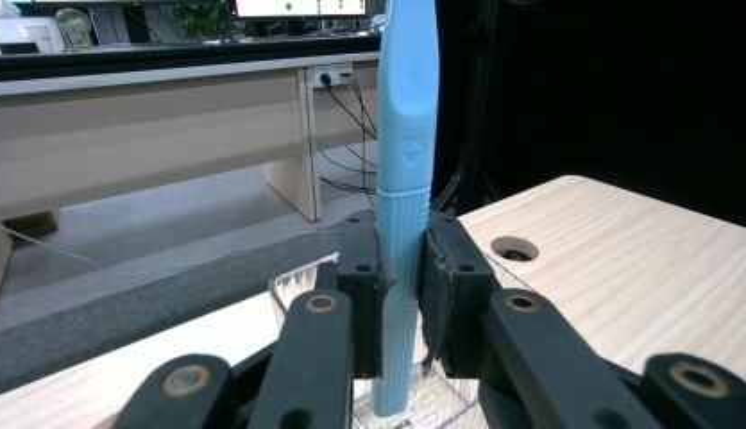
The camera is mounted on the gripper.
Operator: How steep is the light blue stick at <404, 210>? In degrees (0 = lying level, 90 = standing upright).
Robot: 83 degrees.
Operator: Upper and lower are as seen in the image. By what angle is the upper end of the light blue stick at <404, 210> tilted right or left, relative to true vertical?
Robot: Left by 1 degree.
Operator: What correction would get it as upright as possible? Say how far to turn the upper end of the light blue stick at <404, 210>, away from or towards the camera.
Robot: Turn it towards the camera by 7 degrees.
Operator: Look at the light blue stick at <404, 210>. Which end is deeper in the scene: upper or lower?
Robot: Lower.
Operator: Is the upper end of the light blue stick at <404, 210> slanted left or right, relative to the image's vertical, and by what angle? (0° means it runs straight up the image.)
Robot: Right by 2 degrees.
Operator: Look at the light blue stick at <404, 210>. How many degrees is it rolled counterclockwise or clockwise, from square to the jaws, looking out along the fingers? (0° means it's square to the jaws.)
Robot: 0 degrees.
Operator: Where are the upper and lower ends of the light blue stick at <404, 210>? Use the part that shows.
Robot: <411, 0> and <397, 416>
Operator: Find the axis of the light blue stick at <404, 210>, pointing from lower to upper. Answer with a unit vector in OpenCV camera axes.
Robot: [0.00, -0.93, -0.37]
